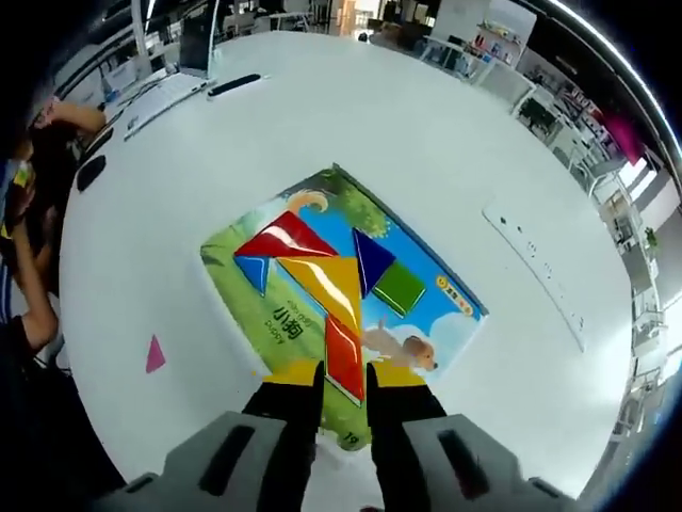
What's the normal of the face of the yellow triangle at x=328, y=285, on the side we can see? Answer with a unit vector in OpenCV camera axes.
x=0.08, y=-0.44, z=-0.89
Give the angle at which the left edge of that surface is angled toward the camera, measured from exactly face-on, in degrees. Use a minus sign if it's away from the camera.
2
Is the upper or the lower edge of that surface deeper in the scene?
the upper edge
